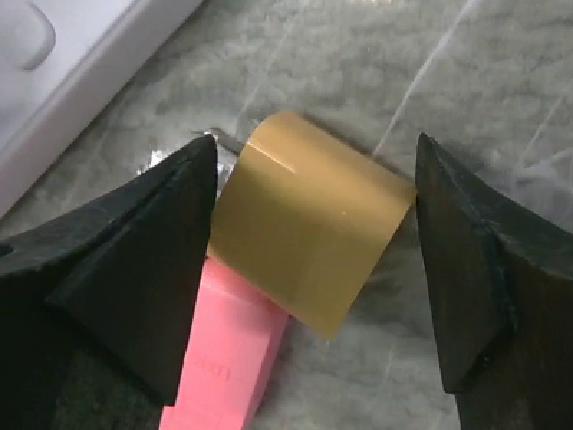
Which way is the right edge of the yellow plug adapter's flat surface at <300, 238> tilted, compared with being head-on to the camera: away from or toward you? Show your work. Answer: Normal (right, down, forward): x=-0.35, y=0.30, z=-0.89
Result: Toward
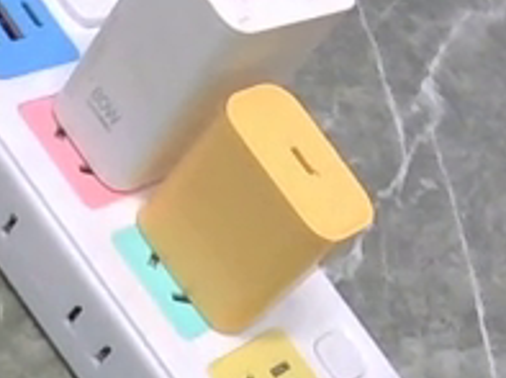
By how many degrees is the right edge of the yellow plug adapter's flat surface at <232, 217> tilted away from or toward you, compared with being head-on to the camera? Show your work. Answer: Normal (right, down, forward): x=-0.55, y=0.22, z=-0.80
Result: 36 degrees toward
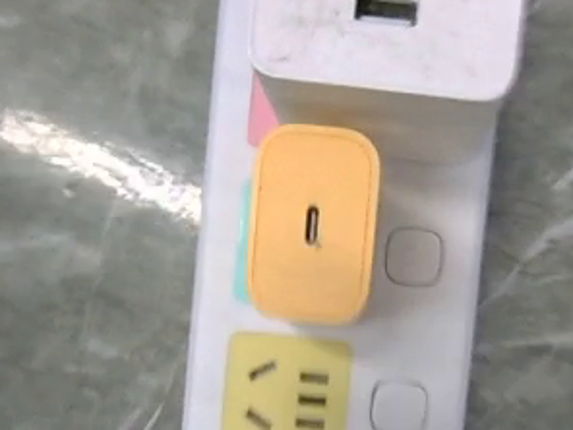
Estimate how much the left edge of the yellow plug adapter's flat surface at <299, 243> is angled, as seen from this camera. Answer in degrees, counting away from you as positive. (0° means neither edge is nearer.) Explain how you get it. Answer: Normal (right, down, forward): x=-0.14, y=-0.20, z=-0.97
Result: 7
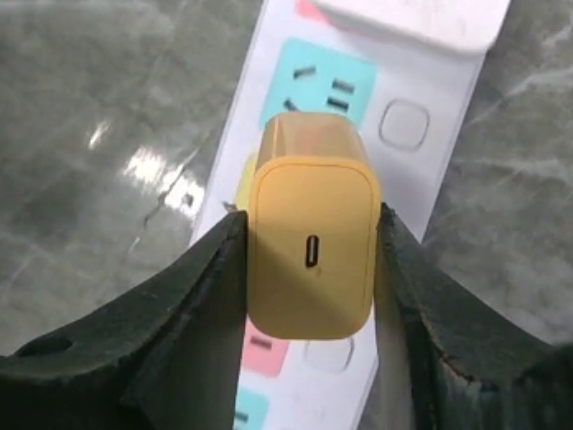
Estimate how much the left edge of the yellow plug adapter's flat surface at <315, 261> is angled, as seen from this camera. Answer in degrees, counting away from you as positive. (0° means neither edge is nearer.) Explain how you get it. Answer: Normal (right, down, forward): x=-0.07, y=0.25, z=-0.97
Result: 1
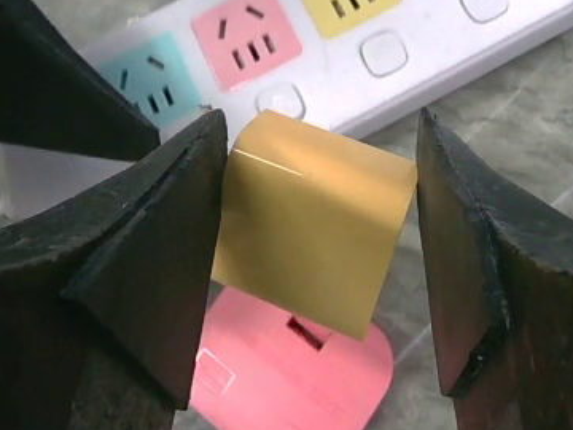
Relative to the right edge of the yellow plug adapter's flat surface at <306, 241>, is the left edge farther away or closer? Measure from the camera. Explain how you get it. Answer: Normal (right, down, forward): x=-0.33, y=0.50, z=-0.80
Result: Farther away
